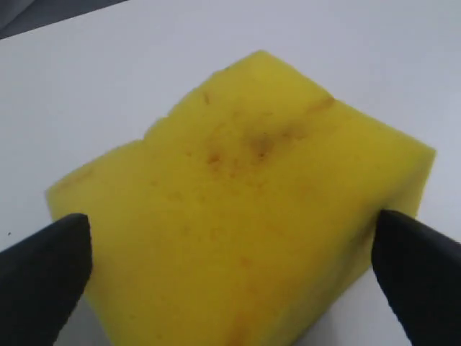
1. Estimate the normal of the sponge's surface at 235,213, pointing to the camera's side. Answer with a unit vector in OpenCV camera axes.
[-0.21, -0.53, -0.82]
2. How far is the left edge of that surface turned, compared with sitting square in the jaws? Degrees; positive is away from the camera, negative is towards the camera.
12
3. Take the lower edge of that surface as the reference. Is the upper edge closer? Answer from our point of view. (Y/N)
N
